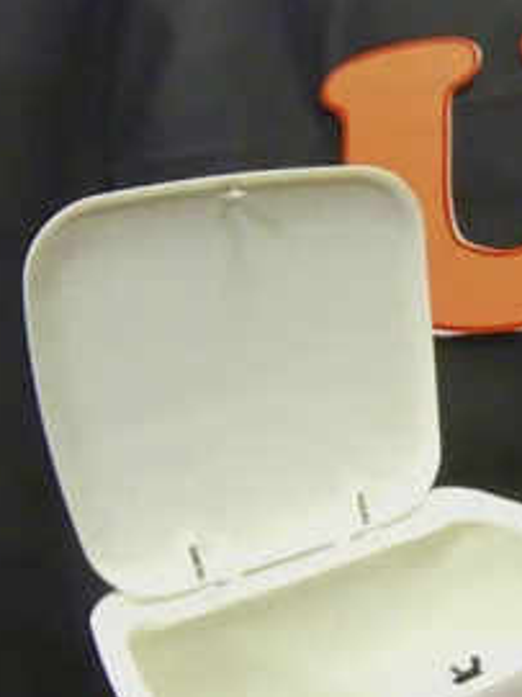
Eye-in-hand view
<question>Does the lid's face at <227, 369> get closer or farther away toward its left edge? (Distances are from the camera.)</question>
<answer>Closer</answer>
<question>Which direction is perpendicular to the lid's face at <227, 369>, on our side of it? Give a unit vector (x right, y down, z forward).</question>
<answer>(0.37, 0.08, -0.93)</answer>
